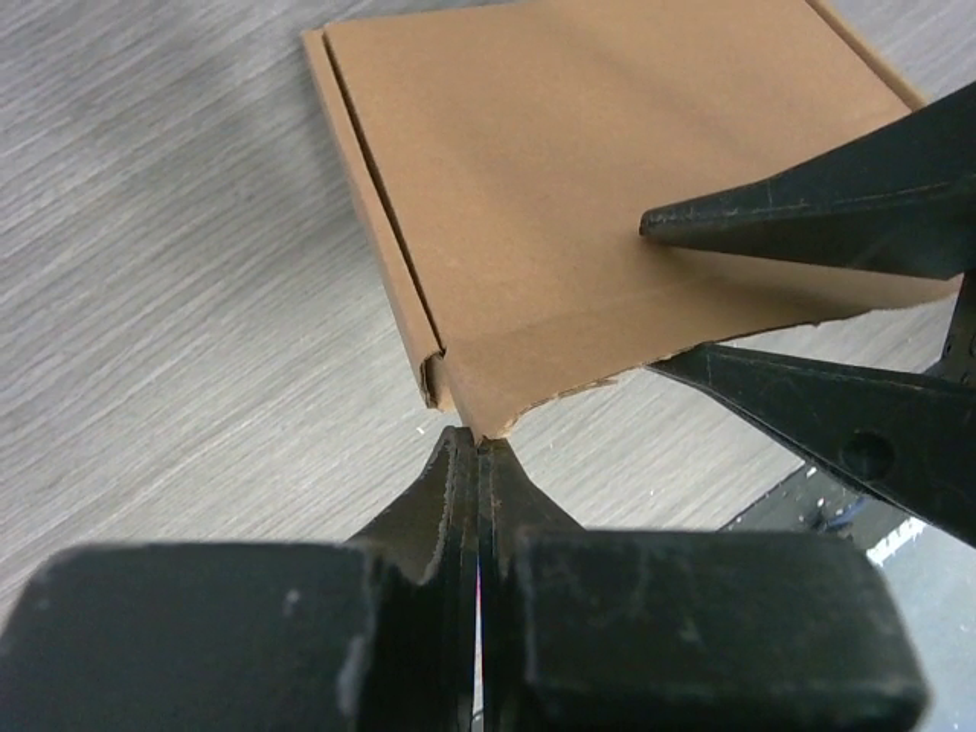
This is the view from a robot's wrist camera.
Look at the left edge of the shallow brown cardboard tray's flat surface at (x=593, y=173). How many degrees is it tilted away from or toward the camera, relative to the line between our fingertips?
toward the camera by 3°

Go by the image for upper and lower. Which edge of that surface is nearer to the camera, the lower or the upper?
the lower edge

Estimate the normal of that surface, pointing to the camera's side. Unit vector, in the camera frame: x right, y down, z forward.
x=0.06, y=-0.48, z=-0.88

